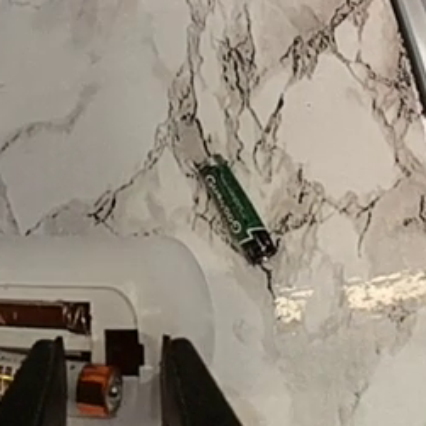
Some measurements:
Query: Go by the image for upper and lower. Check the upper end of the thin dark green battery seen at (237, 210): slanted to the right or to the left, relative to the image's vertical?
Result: left
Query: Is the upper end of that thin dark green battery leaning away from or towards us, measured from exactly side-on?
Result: away
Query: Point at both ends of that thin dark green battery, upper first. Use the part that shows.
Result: (208, 160) and (265, 260)
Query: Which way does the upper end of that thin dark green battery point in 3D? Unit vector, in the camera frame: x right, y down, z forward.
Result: (-0.47, -0.85, 0.24)
